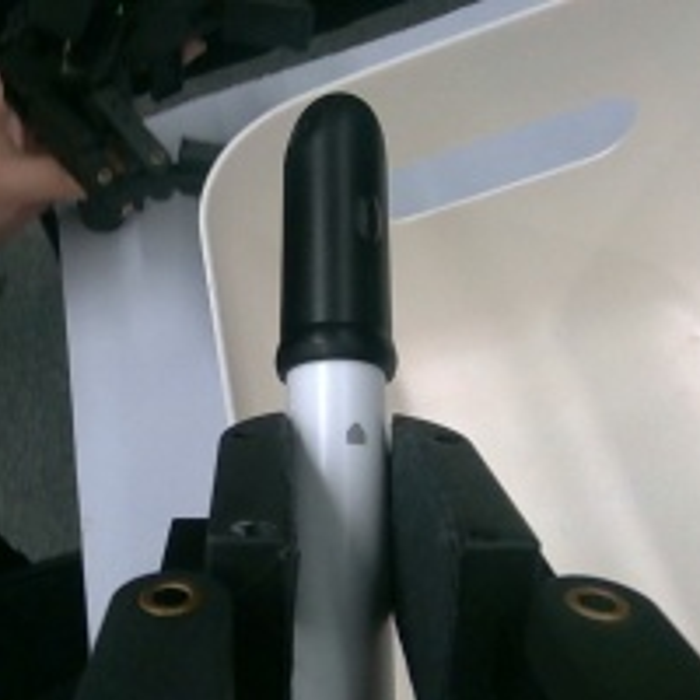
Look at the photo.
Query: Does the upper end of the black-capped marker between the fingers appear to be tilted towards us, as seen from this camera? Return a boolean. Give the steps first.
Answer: Ends: upper 337,92; lower 341,380
Axis, lower to upper (right, down, forward): x=-0.02, y=-0.93, z=0.37
Result: False
